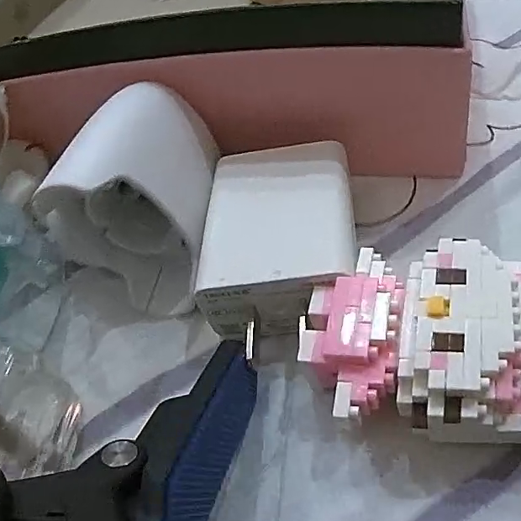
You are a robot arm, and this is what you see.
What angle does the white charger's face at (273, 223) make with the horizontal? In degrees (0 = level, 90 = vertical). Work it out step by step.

Normal (right, down, forward): x=-0.26, y=-0.60, z=-0.75
Up: x=-0.24, y=-0.61, z=-0.76
Result: 1°

